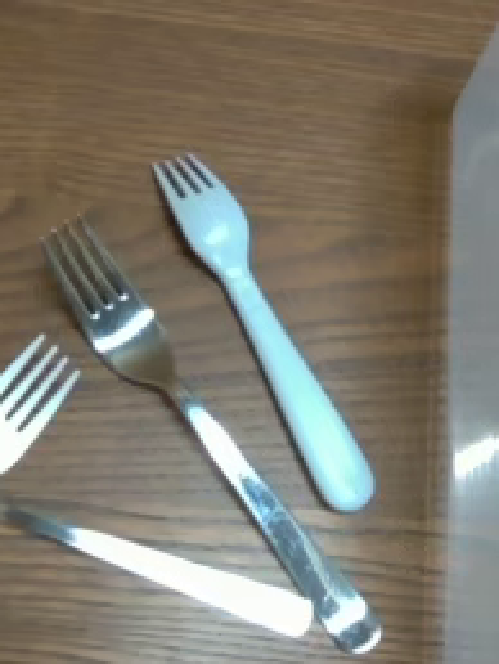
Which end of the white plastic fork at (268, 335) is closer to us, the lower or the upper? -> the lower end
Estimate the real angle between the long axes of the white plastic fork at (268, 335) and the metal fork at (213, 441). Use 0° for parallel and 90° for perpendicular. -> 12°
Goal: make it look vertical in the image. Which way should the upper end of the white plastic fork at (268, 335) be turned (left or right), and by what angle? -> turn it right by 27°
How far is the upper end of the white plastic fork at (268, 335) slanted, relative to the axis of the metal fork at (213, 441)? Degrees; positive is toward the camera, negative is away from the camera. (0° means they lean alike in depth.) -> -4
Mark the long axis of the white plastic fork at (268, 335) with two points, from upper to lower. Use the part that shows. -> (174, 153) and (358, 509)
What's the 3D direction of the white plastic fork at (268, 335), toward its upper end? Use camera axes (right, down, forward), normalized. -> (-0.45, -0.86, 0.24)
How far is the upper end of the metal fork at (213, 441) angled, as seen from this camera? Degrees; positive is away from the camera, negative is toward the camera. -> 6
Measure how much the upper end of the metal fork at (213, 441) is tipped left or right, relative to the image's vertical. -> left by 38°
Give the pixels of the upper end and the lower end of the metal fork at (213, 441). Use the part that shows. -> (50, 232) and (373, 646)
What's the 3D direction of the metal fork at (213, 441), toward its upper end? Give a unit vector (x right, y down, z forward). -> (-0.62, -0.77, 0.17)
